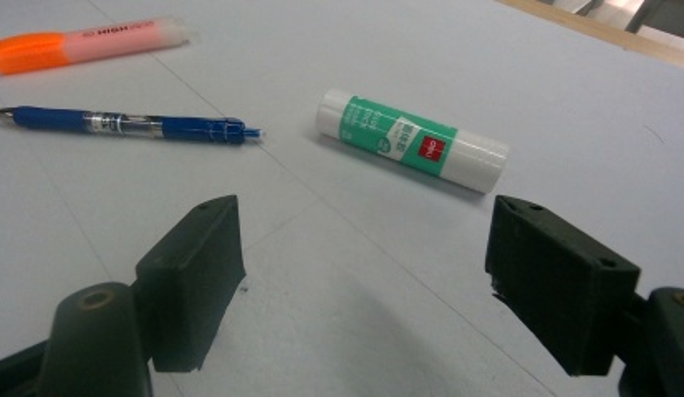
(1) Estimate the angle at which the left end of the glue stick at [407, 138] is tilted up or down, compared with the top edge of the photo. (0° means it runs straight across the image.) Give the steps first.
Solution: Ends: left [319, 106]; right [500, 172]
Result: 20° up
